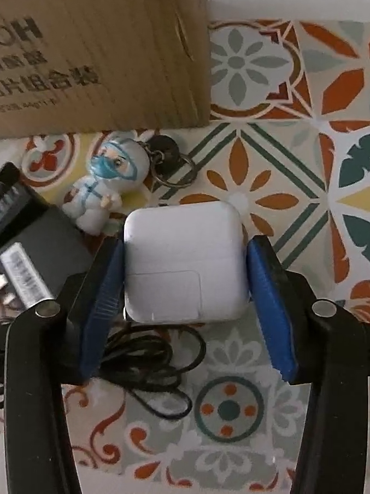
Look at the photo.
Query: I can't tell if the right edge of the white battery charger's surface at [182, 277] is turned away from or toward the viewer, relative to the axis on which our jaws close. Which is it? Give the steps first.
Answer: Normal (right, down, forward): [-0.20, -0.13, -0.97]
Line between the fingertips: [1.00, 0.00, 0.00]
Result: Toward the viewer.
